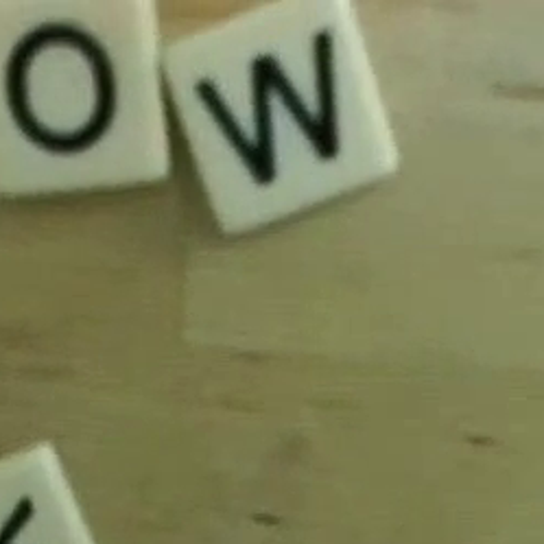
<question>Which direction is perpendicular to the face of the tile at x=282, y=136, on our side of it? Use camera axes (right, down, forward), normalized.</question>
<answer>x=-0.04, y=0.20, z=-0.98</answer>
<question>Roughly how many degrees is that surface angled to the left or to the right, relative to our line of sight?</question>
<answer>To the left by 2°</answer>
